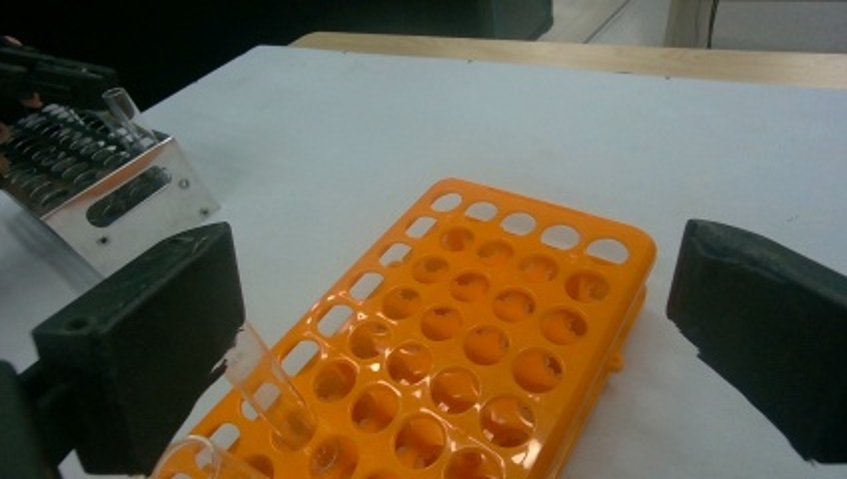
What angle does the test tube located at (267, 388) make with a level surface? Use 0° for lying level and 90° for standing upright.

83°

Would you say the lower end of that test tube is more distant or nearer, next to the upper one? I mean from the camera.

more distant

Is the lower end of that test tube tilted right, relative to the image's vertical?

yes

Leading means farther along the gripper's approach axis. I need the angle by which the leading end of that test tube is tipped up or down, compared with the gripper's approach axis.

67° down

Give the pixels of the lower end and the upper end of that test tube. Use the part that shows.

(304, 444) and (230, 333)

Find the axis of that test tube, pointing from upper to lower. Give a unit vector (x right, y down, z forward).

(0.11, 0.75, 0.65)

